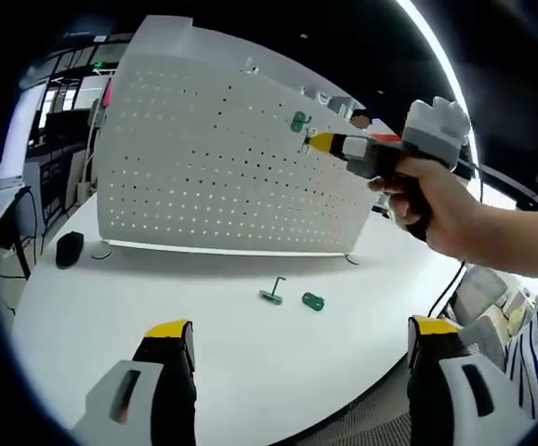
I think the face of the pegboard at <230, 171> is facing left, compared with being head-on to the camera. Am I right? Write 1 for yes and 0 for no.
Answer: 0
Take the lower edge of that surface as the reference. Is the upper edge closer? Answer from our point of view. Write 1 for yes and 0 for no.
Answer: 1
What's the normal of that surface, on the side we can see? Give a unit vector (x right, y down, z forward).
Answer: x=0.36, y=0.43, z=-0.83
